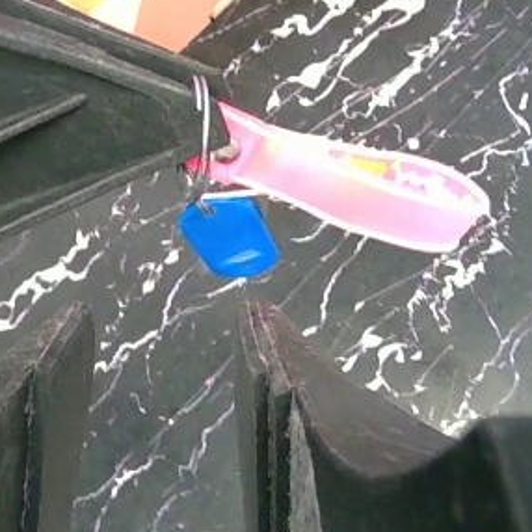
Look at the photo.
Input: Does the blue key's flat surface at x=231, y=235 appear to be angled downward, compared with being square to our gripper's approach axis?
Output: No.
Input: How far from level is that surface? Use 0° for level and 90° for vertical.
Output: 54 degrees.
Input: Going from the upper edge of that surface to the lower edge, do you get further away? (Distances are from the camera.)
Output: Yes.
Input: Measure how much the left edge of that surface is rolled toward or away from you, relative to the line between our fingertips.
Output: 4 degrees away from me.
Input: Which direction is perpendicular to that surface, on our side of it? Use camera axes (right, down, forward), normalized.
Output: [0.03, 0.51, -0.86]
